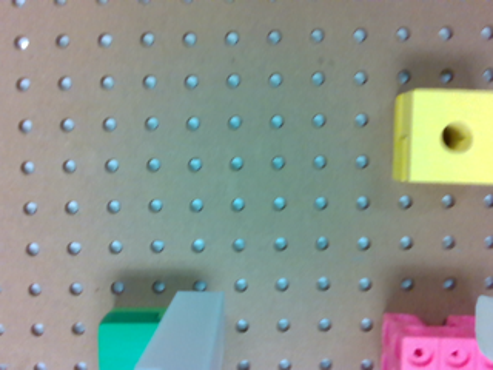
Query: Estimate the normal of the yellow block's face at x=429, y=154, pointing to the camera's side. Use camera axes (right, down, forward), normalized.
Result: [-0.02, 0.05, -1.00]
